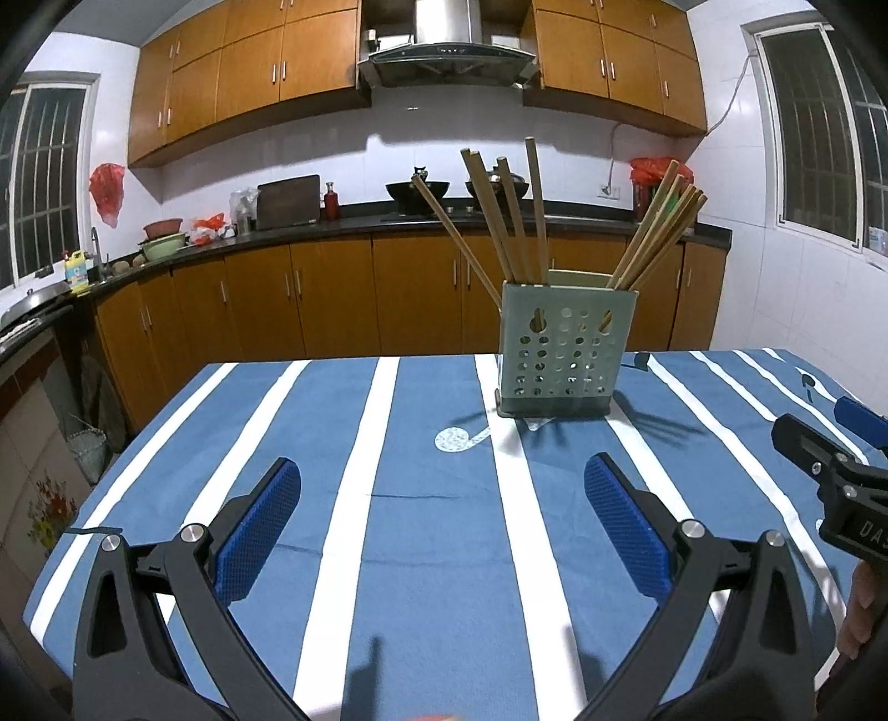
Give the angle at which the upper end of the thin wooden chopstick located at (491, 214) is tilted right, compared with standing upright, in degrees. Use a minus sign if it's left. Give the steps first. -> Ends: upper (468, 147); lower (511, 283)
Axis, lower to upper (right, down, forward): x=-0.34, y=-0.64, z=-0.69
Up: x=-0.01, y=-0.90, z=-0.44
Result: -17
